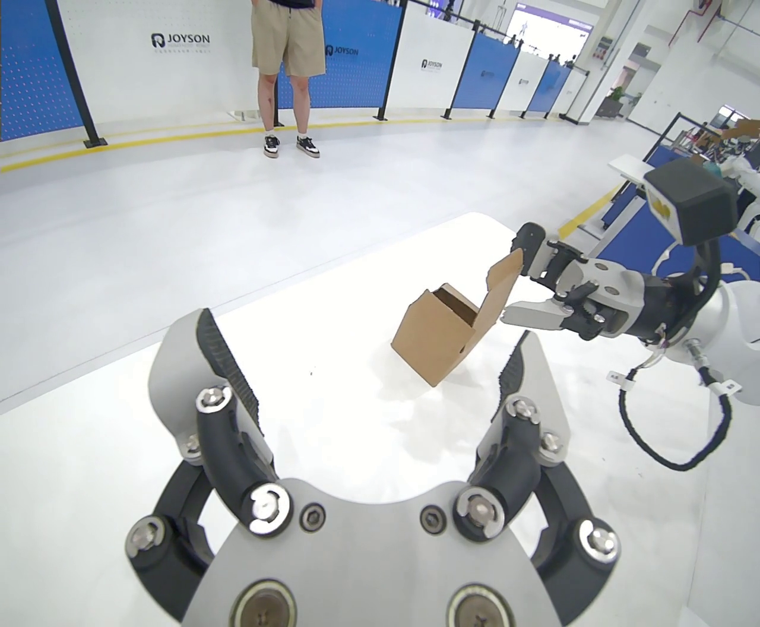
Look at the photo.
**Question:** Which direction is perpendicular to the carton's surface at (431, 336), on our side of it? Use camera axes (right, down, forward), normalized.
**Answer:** x=-0.67, y=0.40, z=-0.62

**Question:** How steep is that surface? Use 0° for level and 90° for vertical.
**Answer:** 88 degrees.

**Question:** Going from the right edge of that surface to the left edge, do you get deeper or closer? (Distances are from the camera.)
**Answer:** Deeper.

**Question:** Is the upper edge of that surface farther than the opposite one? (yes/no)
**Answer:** No.

